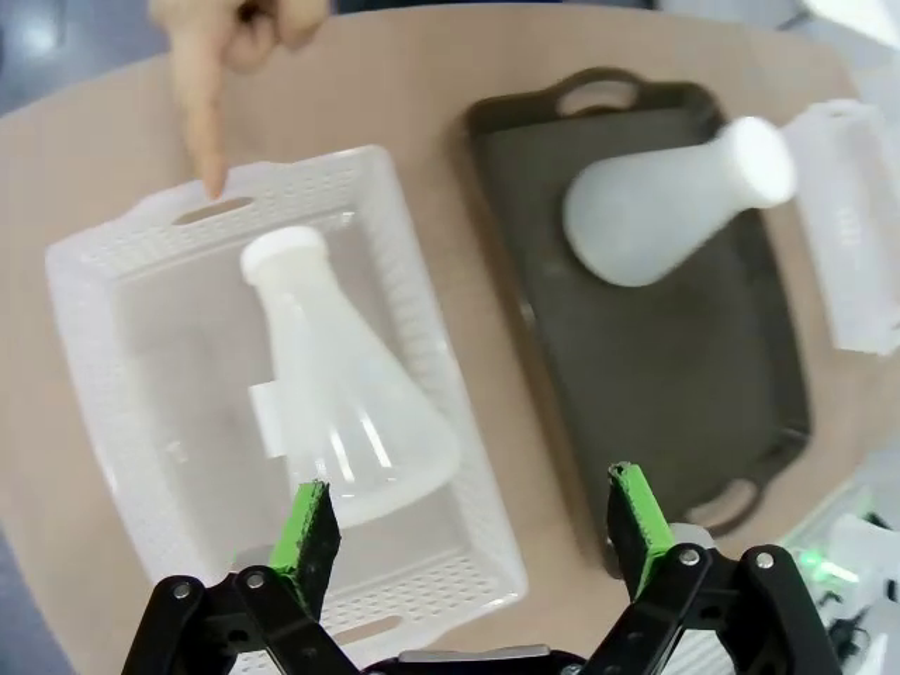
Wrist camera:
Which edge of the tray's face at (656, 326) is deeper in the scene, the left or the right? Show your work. Normal (right, down, forward): (0.27, -0.06, -0.96)
Result: right
